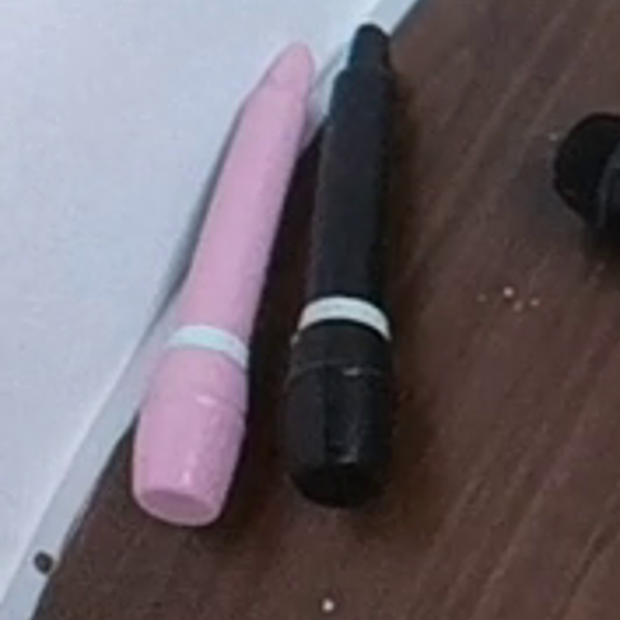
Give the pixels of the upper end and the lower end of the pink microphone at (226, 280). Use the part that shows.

(300, 46) and (173, 522)

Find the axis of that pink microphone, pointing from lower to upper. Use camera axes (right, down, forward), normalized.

x=0.18, y=-0.80, z=0.57

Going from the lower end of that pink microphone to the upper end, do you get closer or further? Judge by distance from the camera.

further

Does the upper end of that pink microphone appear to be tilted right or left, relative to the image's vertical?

right

